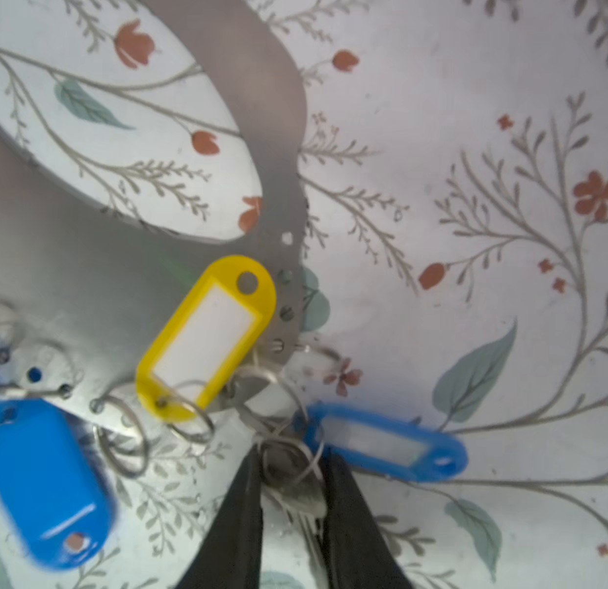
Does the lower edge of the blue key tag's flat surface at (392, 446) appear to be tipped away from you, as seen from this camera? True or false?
true
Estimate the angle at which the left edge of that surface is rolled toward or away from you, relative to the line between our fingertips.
0°
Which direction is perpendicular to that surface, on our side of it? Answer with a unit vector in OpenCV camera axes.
x=0.03, y=0.09, z=-1.00
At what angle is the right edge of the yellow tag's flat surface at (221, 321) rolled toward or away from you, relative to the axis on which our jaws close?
0°
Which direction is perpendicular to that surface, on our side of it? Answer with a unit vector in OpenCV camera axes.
x=0.04, y=0.05, z=-1.00
